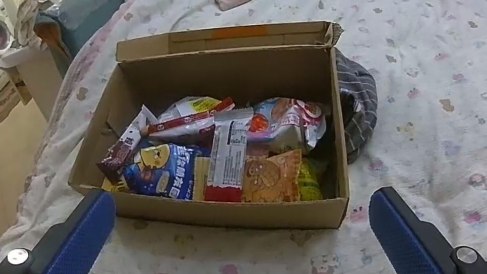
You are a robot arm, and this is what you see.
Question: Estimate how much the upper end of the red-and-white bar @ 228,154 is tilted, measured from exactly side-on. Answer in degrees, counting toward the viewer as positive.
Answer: -15

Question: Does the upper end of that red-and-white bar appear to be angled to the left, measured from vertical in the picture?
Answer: no

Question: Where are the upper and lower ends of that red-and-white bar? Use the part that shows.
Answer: 235,105 and 221,203

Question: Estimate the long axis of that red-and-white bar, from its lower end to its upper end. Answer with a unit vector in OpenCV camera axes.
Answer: (0.12, -0.94, 0.32)

